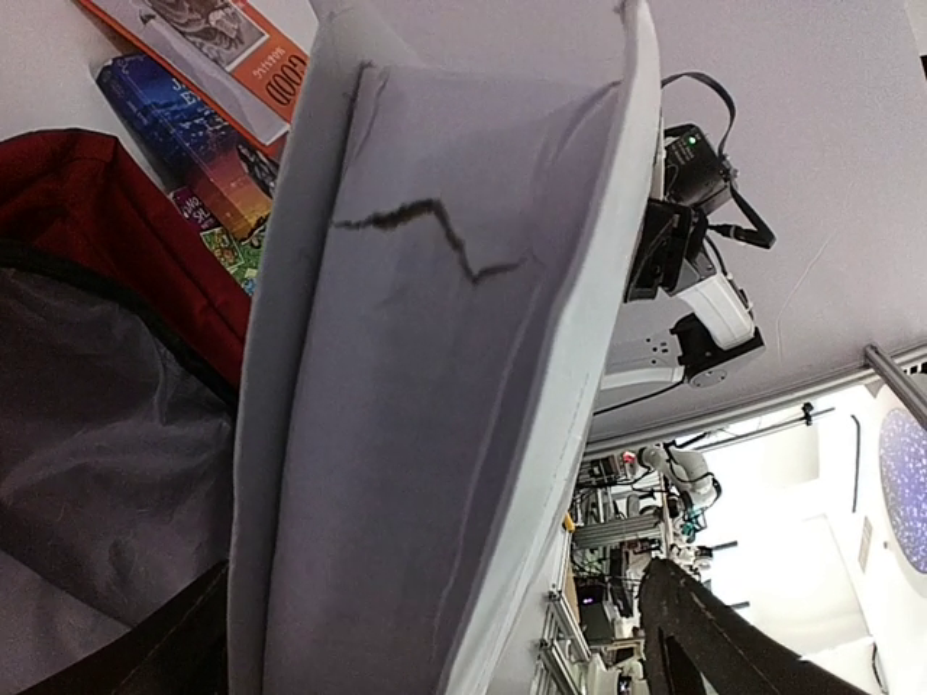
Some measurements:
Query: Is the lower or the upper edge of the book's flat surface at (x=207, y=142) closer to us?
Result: lower
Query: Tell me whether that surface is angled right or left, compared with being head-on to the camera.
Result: right
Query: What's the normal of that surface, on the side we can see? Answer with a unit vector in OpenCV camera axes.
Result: x=0.80, y=-0.37, z=-0.47
